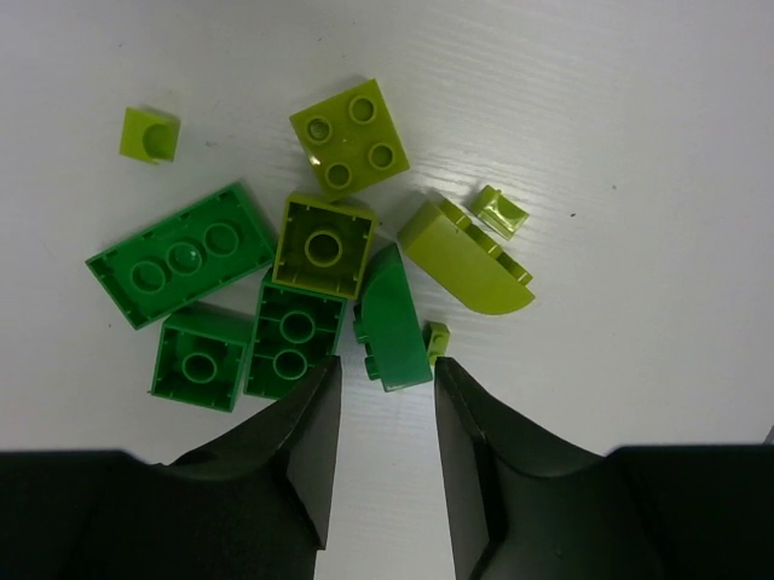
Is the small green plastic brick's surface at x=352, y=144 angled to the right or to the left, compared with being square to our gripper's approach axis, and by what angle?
to the left by 1°
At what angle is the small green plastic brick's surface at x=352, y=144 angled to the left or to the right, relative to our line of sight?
to the left by 5°
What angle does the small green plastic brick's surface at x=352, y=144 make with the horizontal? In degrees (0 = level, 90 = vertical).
5°
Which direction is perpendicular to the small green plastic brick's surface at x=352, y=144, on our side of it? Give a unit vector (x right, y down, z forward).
[-0.02, 0.32, -0.95]
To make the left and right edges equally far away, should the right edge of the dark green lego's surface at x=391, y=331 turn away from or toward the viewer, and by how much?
turn it toward the viewer by 4°
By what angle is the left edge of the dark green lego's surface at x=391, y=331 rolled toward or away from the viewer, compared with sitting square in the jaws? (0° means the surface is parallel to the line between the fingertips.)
toward the viewer by 4°
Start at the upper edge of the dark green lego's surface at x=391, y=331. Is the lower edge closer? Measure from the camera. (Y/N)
N
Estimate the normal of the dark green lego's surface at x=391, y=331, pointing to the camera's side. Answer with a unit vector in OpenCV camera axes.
[0.06, 0.31, -0.95]
